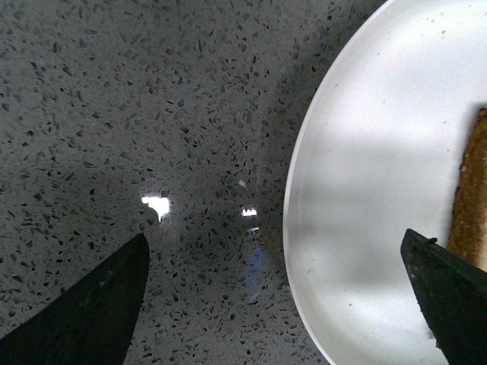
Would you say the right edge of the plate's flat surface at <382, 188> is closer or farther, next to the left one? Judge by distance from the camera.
Farther.
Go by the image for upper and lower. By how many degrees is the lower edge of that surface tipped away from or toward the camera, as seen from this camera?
Away by 10 deg.
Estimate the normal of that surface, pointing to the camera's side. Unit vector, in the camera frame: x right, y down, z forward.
[0.16, 0.12, -0.98]
